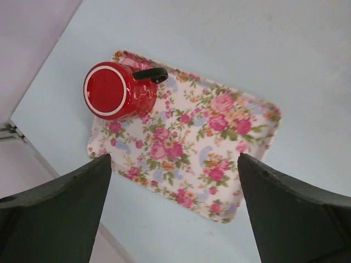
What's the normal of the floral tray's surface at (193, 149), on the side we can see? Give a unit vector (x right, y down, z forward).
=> (-0.28, 0.14, -0.95)
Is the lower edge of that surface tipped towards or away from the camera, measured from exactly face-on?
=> Away.
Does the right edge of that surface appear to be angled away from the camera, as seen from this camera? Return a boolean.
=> False
